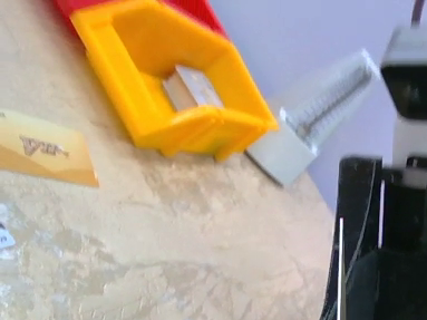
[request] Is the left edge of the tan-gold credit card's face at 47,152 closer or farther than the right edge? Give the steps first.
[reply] Normal (right, down, forward): x=0.68, y=-0.57, z=-0.46
Result: closer
